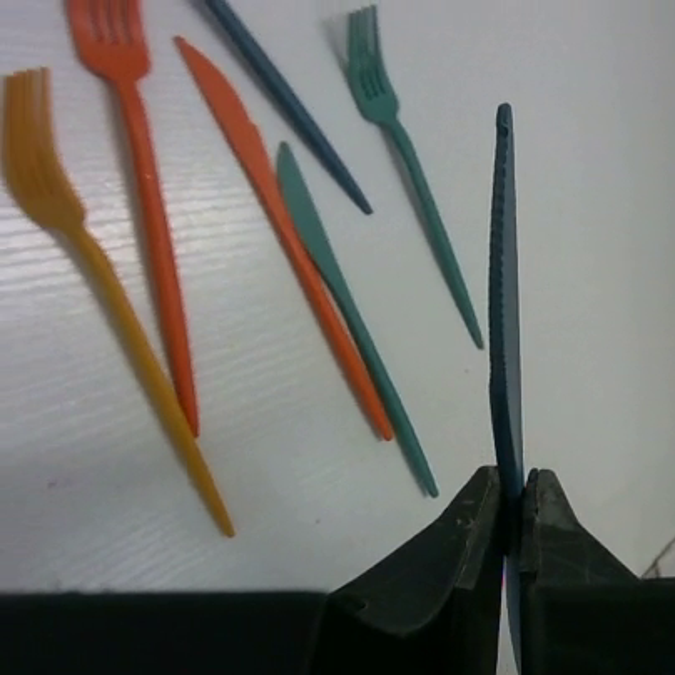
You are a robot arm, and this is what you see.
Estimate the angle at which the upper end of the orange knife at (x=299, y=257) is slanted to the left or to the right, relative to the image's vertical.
Left by 26°

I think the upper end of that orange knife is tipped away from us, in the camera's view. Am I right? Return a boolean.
False

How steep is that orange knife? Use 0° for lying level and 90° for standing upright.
1°

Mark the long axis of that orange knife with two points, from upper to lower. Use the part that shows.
(x=191, y=33) and (x=388, y=440)

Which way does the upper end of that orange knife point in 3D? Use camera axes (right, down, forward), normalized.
x=-0.40, y=-0.87, z=-0.27

